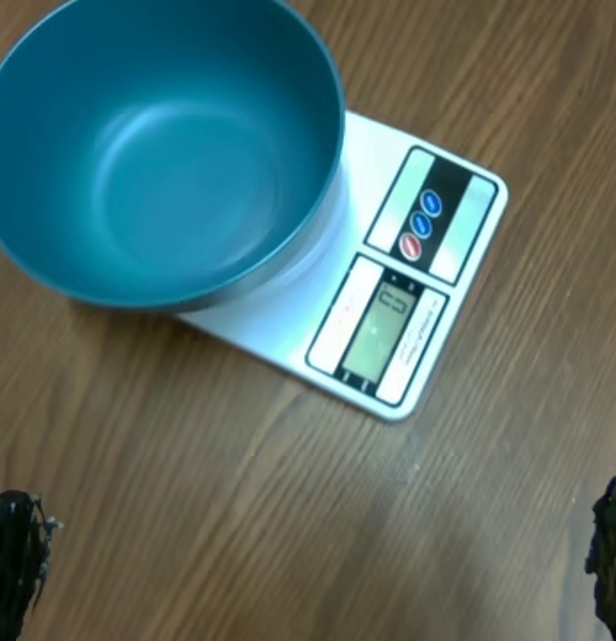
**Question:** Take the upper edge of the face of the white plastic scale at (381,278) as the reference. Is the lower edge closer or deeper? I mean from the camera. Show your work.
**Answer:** Normal (right, down, forward): (0.00, -0.22, -0.98)
Result: Closer.

